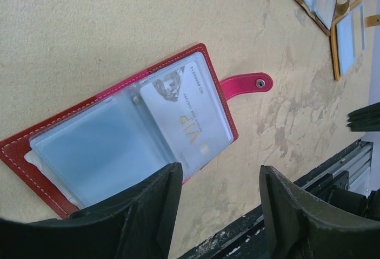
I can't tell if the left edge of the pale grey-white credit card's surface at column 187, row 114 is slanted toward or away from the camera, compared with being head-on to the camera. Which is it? Toward the camera.
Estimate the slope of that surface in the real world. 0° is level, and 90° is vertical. 3 degrees.
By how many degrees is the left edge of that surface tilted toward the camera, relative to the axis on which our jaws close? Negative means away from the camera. 42
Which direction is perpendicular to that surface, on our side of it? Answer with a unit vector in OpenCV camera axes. (0.53, 0.16, -0.83)
